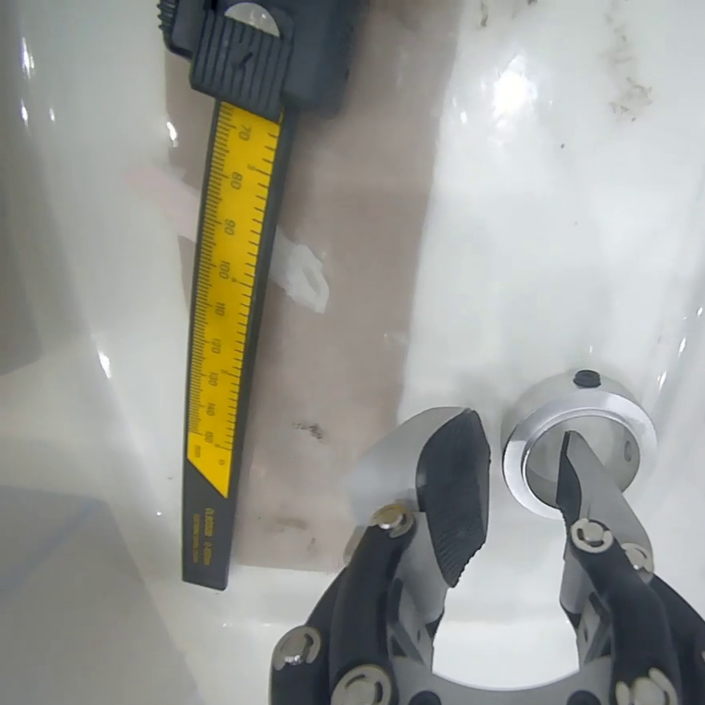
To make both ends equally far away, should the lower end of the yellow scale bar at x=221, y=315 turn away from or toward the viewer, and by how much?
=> turn it 27 degrees toward the viewer
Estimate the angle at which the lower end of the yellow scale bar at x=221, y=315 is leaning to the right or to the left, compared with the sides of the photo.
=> 6 degrees to the left
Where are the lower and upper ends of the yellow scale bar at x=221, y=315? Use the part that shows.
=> x=206, y=497 and x=248, y=111
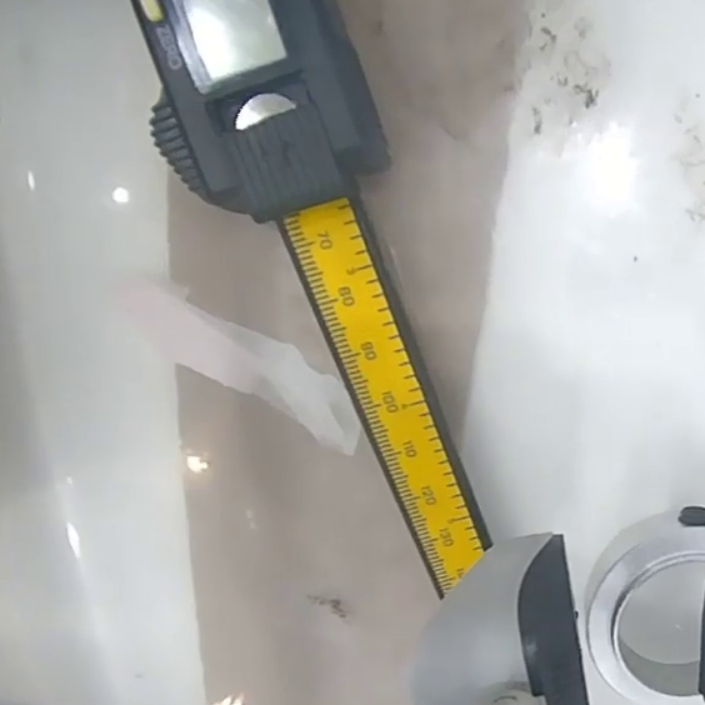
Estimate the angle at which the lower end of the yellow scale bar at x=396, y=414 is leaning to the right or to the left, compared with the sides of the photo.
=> 22 degrees to the right
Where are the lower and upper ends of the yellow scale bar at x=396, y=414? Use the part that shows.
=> x=467, y=585 and x=312, y=206
